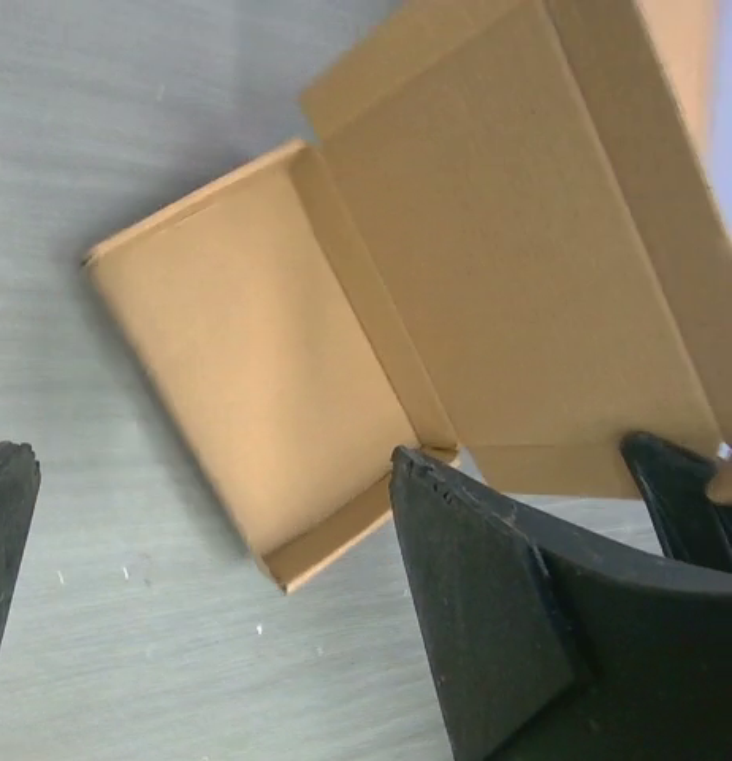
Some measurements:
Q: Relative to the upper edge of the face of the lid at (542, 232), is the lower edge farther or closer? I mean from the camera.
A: Farther
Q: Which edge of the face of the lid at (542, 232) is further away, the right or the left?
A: Left
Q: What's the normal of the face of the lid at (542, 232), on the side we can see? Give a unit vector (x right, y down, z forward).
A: [-0.62, 0.51, -0.59]
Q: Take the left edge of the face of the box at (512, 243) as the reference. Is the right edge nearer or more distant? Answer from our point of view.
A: Nearer
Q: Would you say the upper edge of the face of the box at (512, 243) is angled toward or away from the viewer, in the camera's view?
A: Toward
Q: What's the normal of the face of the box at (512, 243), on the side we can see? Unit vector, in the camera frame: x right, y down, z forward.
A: [-0.63, 0.51, -0.58]
